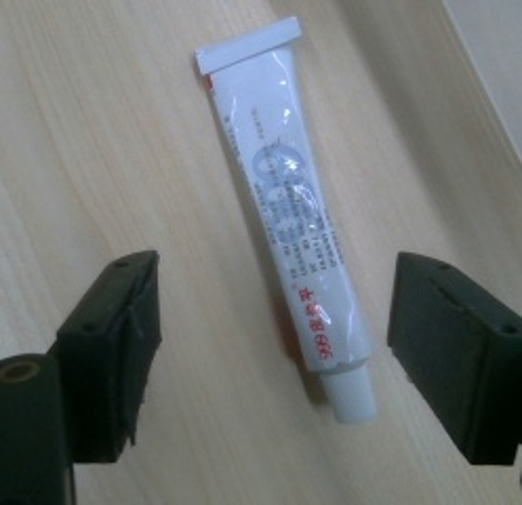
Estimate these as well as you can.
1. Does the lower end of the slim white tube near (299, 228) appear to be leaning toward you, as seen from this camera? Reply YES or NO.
YES
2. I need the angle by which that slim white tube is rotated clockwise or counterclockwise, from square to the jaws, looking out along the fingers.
CCW by 18 degrees
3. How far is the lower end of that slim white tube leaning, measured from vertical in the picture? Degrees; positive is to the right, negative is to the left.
17
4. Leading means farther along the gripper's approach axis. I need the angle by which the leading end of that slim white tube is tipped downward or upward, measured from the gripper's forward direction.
up by 63 degrees
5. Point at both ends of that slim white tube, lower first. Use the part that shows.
(359, 422) and (238, 34)
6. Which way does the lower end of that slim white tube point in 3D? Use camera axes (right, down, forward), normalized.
(0.28, 0.95, -0.14)
